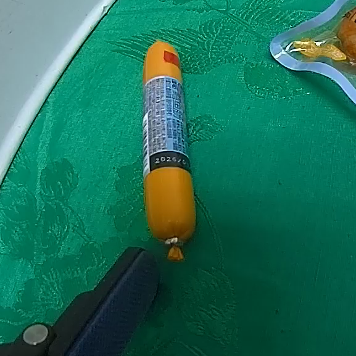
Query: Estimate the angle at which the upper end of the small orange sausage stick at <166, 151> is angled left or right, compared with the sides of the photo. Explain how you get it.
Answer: Ends: upper <164, 40>; lower <175, 260>
Result: 3 degrees left
